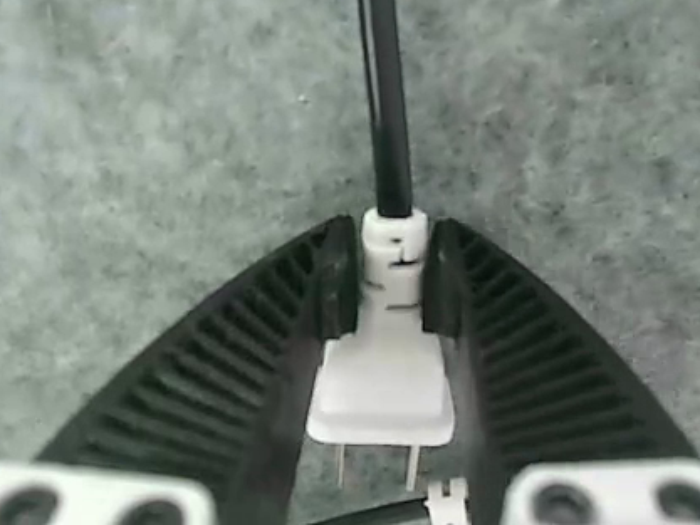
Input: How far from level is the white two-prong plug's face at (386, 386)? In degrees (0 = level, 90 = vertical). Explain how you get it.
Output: Normal (right, down, forward): x=-0.08, y=0.16, z=-0.98
Up: x=0.01, y=0.40, z=-0.91
Result: 16°
